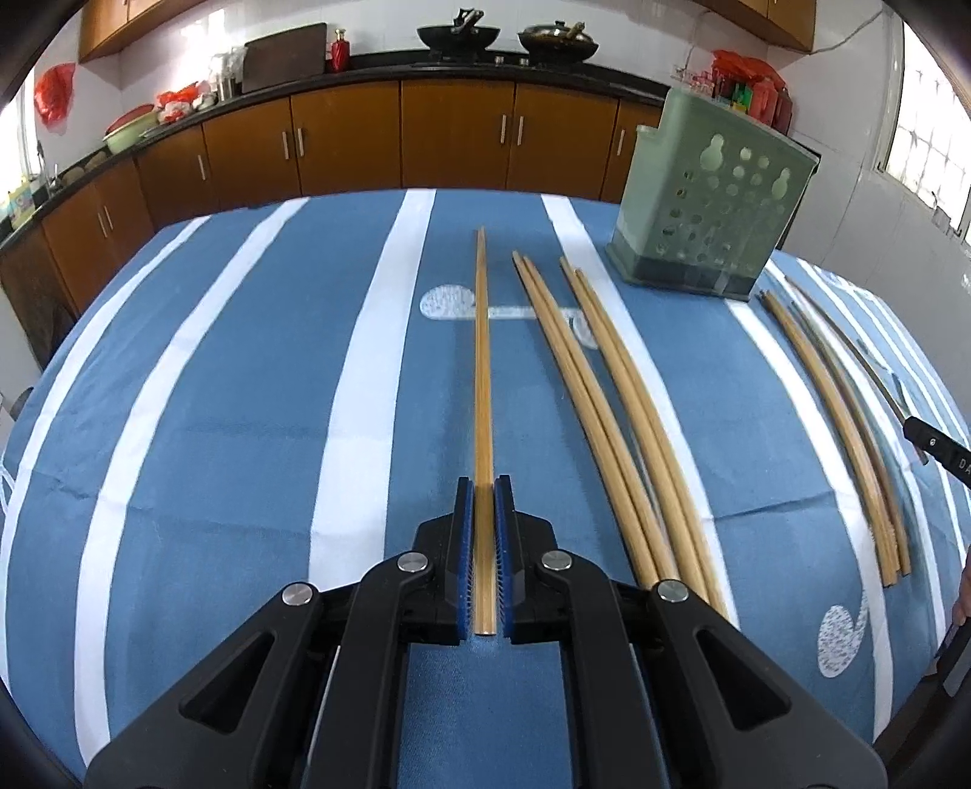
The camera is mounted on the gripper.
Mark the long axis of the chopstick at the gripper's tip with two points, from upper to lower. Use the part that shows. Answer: (481, 229) and (485, 634)
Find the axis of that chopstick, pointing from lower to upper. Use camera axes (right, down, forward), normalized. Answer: [-0.01, -0.75, 0.66]
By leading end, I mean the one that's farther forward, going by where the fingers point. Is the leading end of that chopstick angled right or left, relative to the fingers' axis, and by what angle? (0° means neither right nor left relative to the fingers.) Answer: 0°
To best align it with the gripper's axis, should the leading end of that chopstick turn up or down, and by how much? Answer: turn it down by 33°
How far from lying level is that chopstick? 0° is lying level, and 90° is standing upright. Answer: 1°
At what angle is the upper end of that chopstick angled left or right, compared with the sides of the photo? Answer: left by 1°
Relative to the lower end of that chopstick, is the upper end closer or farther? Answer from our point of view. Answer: farther
